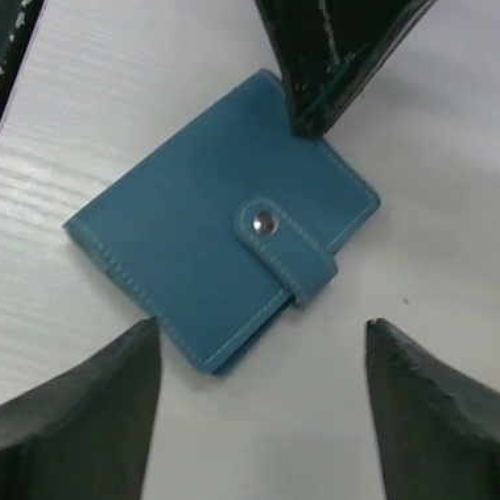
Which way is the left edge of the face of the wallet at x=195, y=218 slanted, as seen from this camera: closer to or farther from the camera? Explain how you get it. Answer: Normal (right, down, forward): (0.28, -0.27, -0.92)
Result: Closer to the camera
